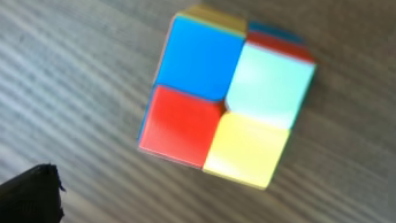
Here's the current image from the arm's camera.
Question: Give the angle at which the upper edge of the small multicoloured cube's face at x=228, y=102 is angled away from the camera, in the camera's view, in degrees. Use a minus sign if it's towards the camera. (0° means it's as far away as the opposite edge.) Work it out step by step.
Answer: Normal (right, down, forward): x=-0.15, y=0.37, z=-0.92
Result: -21

